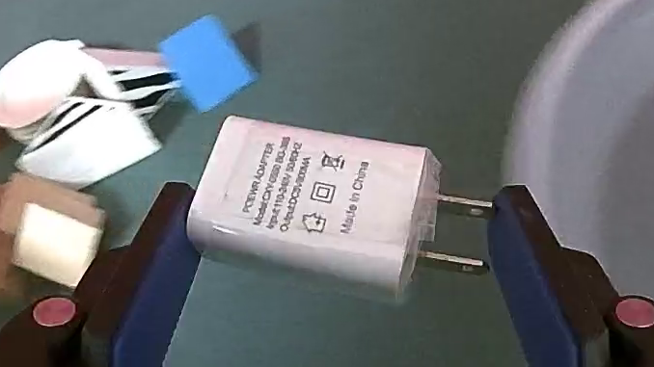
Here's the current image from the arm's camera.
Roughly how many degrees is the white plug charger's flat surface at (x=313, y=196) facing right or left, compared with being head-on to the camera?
Left by 6°.
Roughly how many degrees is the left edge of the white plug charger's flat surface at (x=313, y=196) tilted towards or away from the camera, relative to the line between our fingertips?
Away from the camera by 4°.
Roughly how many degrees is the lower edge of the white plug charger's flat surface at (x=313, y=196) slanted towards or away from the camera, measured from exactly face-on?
Towards the camera by 23°.
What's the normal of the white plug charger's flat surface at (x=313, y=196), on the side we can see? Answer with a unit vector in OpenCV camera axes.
[-0.08, -0.41, -0.91]
